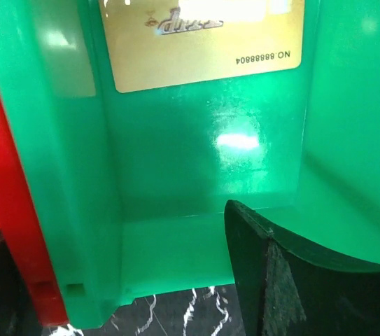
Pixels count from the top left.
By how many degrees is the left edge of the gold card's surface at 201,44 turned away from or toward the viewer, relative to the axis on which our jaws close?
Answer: Toward by 3°.
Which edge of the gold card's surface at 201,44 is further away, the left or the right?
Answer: Right.
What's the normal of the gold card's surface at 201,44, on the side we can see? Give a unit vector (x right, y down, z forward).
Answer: x=0.14, y=0.44, z=-0.89
